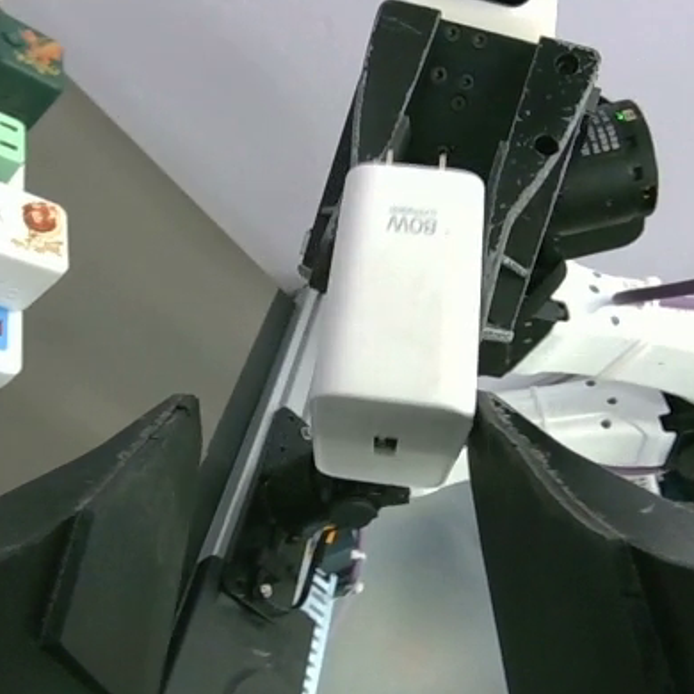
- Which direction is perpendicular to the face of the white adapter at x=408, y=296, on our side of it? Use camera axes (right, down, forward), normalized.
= [0.01, -0.42, -0.91]
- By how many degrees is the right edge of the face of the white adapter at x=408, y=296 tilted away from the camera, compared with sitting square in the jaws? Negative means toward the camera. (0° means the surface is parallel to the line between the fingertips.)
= 0
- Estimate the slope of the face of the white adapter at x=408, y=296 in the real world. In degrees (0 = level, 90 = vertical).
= 49°.
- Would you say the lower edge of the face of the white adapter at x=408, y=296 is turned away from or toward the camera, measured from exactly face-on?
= Toward.
